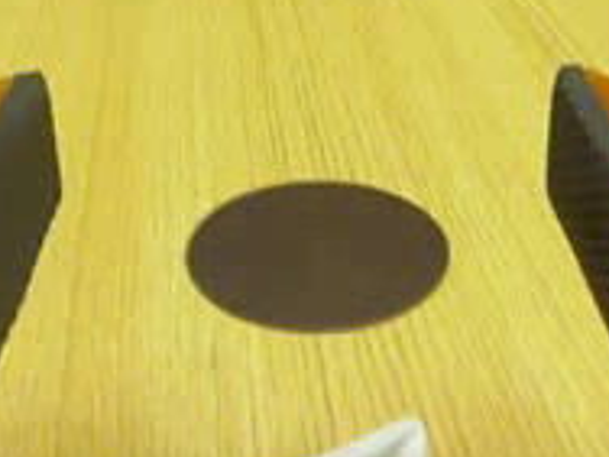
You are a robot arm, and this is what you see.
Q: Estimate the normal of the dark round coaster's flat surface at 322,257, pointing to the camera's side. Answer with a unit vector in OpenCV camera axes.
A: x=0.01, y=-0.66, z=-0.75
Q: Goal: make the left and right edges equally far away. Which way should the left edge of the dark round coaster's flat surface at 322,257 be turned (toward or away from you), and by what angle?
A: Turn it 1° away from me
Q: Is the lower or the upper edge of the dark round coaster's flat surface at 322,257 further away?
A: The upper edge
